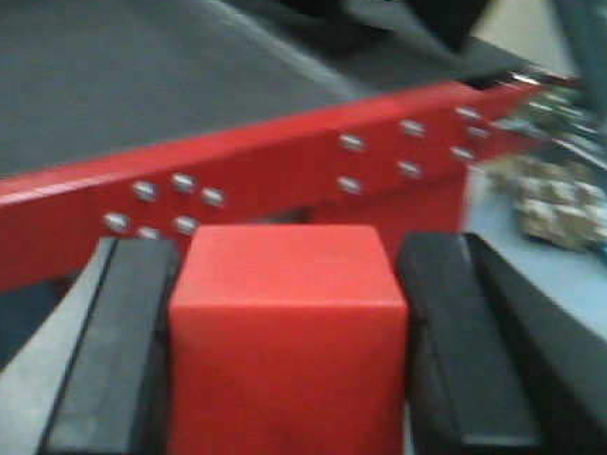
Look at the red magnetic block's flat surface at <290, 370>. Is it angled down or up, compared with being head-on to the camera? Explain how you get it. Normal (right, down, forward): [0.04, 0.34, -0.94]
Result: Down
